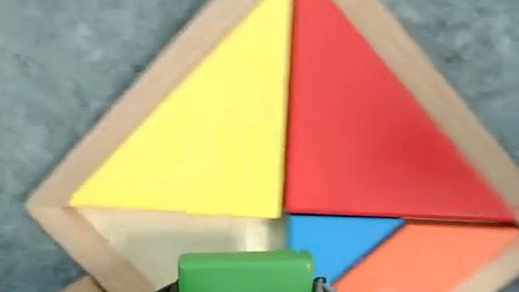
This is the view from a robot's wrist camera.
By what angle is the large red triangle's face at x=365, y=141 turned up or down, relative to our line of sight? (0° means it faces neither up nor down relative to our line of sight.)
down by 2 deg
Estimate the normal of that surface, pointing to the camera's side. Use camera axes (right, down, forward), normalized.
(-0.01, 0.04, -1.00)
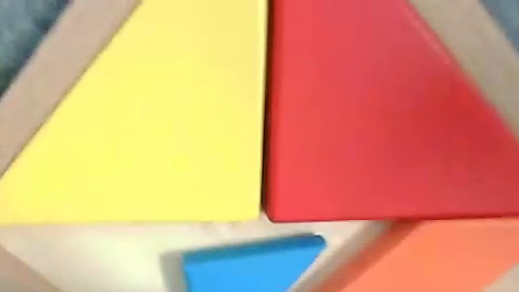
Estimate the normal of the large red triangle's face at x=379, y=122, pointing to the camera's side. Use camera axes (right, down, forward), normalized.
(0.12, 0.20, -0.97)
